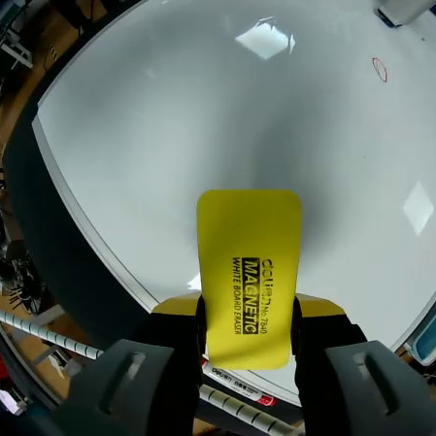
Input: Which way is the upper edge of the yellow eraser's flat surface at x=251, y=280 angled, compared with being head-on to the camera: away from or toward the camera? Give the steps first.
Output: Normal (right, down, forward): x=-0.15, y=0.10, z=-0.98
Result: Toward.
